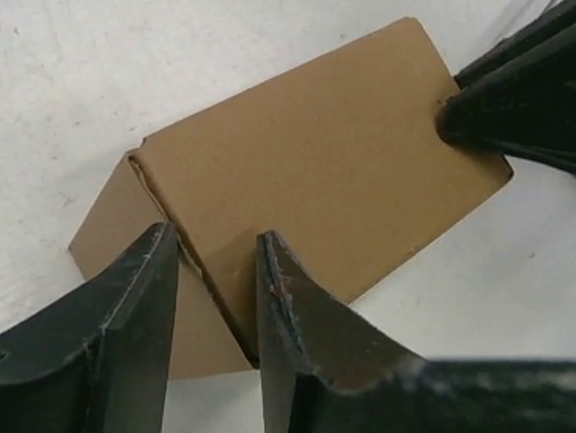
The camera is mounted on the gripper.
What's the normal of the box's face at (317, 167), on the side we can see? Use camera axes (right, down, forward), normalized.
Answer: (0.44, -0.23, -0.87)
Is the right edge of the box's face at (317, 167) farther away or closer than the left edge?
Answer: Farther away
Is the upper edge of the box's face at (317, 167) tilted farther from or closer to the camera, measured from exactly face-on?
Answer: Farther from the camera
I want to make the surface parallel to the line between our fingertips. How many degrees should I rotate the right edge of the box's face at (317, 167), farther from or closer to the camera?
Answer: Turn it closer to the camera by 22 degrees
